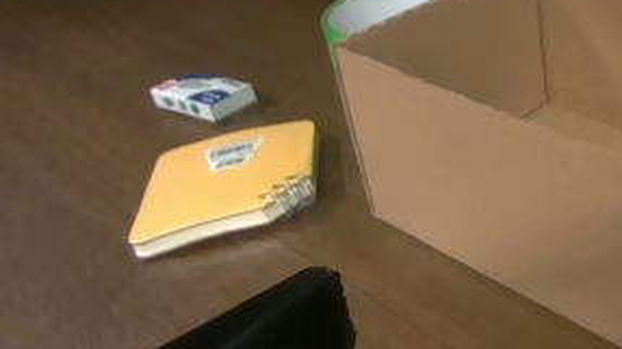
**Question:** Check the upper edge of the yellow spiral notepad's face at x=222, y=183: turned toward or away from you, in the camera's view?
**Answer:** Away

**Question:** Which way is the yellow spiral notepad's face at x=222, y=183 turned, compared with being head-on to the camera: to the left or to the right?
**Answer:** Left

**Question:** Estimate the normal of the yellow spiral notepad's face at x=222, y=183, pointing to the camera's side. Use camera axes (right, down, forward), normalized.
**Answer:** x=-0.28, y=-0.78, z=-0.56

